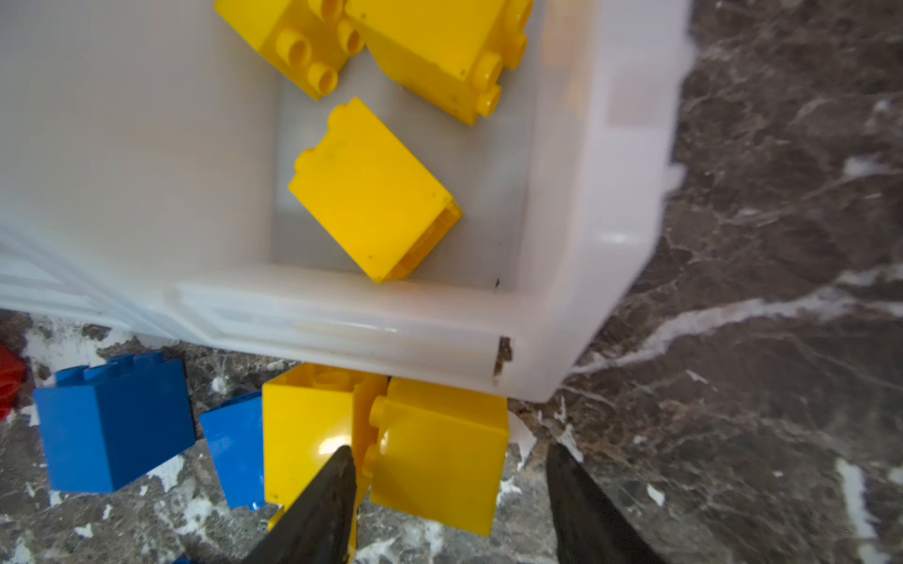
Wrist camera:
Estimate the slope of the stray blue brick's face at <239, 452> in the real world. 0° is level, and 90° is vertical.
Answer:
1°
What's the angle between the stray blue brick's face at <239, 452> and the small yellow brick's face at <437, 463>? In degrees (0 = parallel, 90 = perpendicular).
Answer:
1°
